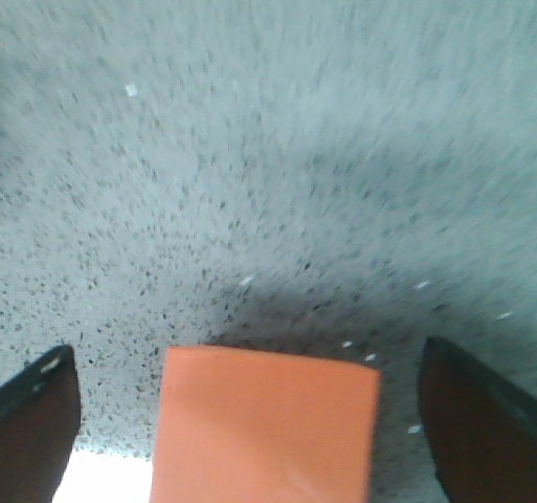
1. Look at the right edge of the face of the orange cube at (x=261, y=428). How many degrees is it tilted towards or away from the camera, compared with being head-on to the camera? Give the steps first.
Normal (right, down, forward): x=-0.02, y=-0.15, z=-0.99
Result: towards by 2 deg
